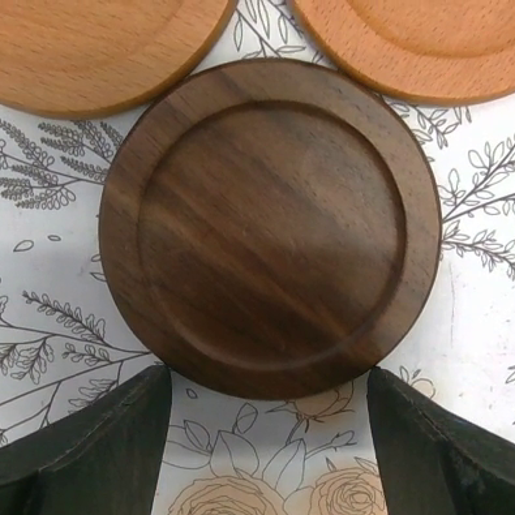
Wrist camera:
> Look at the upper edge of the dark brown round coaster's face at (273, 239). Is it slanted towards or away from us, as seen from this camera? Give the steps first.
Normal (right, down, forward): (-0.02, 0.19, -0.98)
Result: towards
